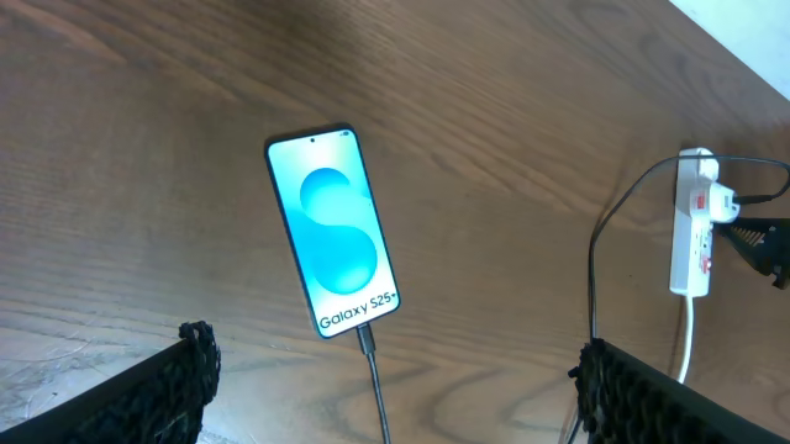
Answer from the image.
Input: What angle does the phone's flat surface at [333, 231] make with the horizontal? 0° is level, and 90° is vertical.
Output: 2 degrees
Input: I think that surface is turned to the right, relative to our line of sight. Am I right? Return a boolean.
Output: true
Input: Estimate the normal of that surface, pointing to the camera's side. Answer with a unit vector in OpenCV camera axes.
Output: x=0.43, y=-0.02, z=-0.90
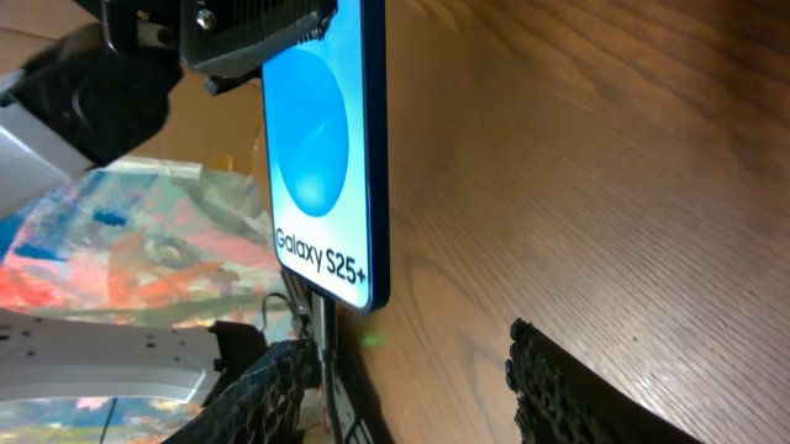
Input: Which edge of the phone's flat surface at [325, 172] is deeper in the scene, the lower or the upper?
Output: lower
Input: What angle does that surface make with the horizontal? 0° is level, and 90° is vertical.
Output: 12 degrees
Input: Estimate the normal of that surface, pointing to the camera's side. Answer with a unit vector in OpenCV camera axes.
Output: x=-0.78, y=0.17, z=-0.61
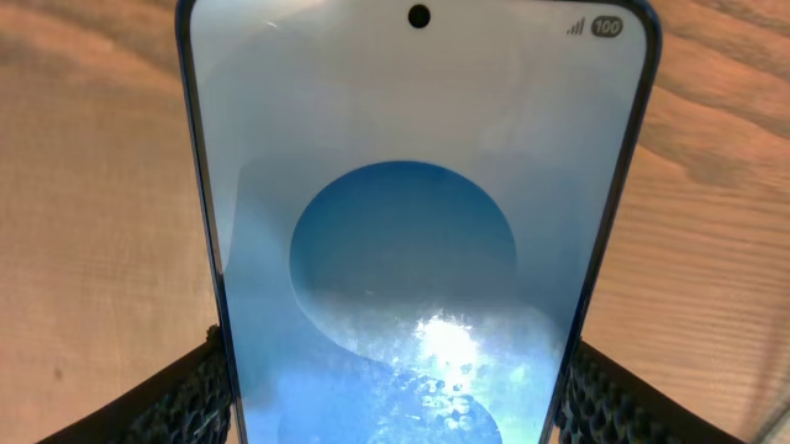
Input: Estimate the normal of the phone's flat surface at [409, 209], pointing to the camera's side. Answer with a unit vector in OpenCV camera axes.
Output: x=-0.02, y=0.37, z=-0.93
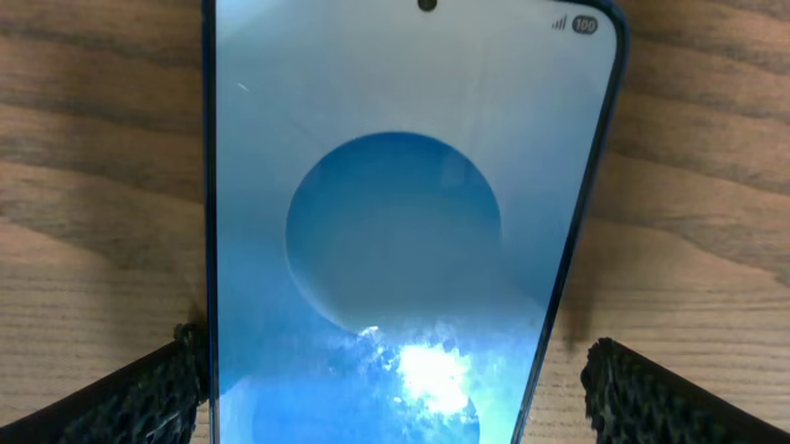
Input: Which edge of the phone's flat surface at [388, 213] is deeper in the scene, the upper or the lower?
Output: lower
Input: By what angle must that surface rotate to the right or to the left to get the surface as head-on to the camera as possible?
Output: turn it 2 degrees left
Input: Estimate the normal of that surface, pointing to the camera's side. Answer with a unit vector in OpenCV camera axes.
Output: x=0.06, y=0.29, z=-0.95
